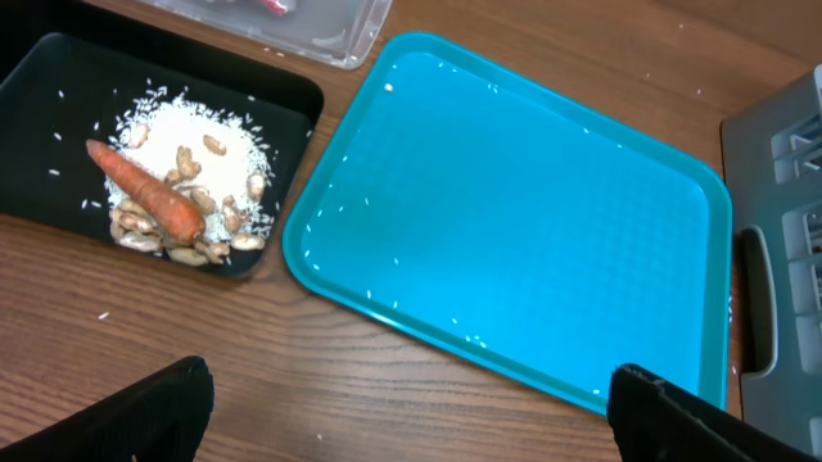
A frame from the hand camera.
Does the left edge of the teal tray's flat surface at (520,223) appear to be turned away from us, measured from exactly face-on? No
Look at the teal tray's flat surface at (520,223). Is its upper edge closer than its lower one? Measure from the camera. No
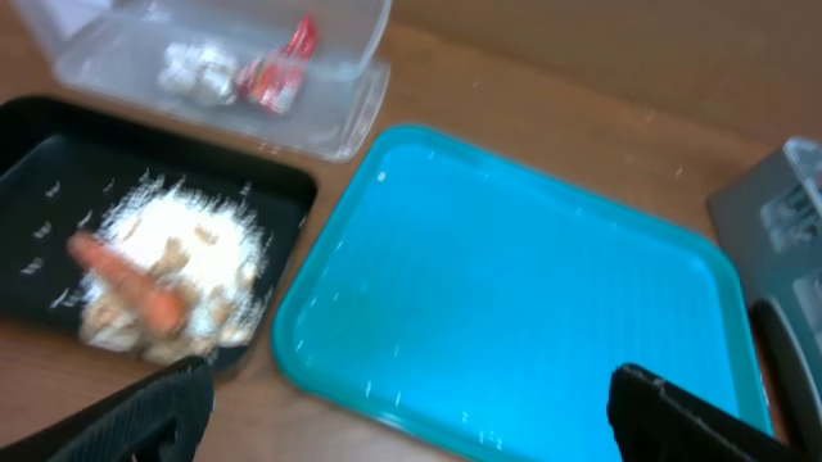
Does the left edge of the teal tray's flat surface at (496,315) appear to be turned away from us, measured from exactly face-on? No
